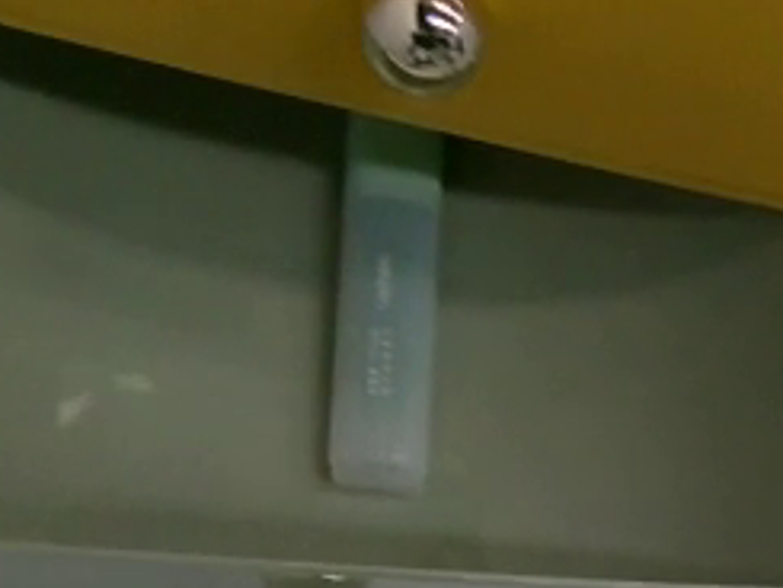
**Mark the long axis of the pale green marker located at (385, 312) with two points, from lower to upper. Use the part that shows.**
(372, 491) and (400, 125)

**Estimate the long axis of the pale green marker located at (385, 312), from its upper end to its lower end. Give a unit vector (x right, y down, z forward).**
[-0.09, 0.96, -0.25]

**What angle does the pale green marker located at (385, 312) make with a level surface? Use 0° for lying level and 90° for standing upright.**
11°

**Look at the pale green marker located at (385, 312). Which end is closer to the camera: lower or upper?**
the lower end

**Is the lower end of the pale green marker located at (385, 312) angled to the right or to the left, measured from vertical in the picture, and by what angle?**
to the left by 4°

